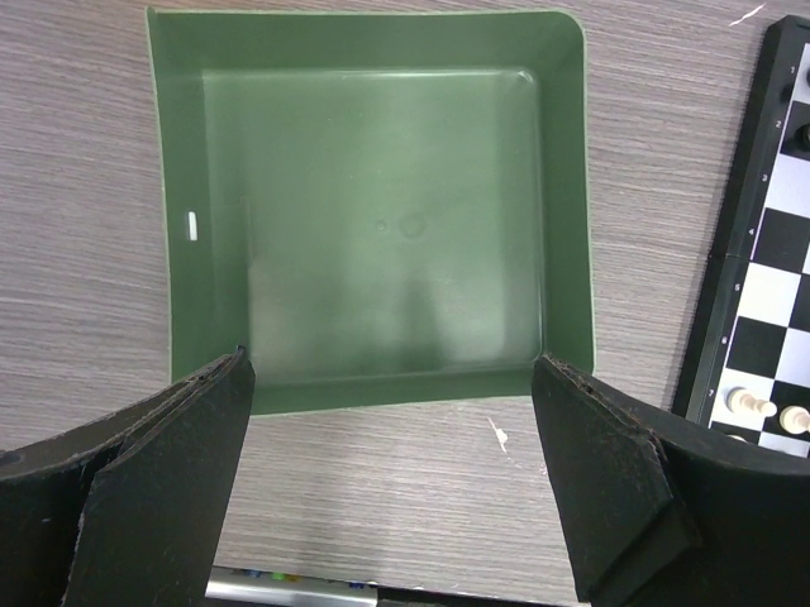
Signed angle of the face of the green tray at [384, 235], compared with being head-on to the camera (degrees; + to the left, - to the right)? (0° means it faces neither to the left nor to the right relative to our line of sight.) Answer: -1
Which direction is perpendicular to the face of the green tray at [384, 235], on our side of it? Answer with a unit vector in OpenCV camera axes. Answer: [0.07, 0.04, -1.00]
